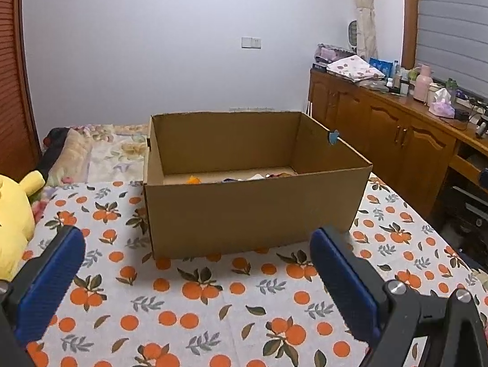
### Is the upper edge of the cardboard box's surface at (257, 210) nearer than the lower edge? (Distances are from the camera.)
yes

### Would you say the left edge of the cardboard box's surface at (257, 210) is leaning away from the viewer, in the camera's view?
no

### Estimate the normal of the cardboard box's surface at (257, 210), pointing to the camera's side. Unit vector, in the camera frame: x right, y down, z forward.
(0.27, 0.57, -0.77)

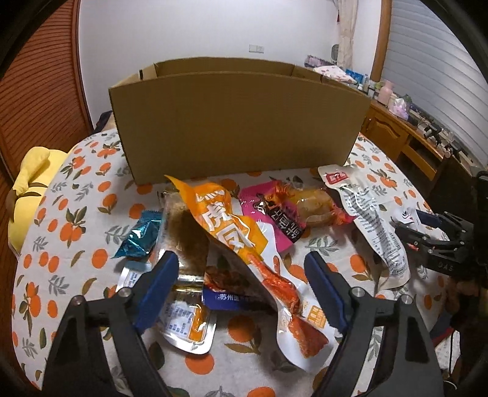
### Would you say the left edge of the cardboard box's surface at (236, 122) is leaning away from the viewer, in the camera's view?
no

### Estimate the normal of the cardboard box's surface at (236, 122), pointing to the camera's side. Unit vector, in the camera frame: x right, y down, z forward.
(0.25, 0.75, -0.61)

